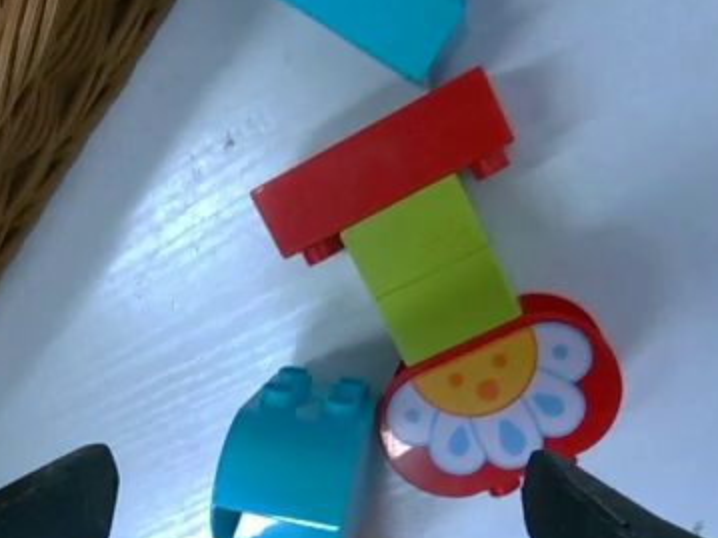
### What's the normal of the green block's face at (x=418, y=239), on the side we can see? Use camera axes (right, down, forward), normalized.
x=-0.15, y=0.17, z=-0.97

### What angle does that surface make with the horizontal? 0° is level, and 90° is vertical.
2°

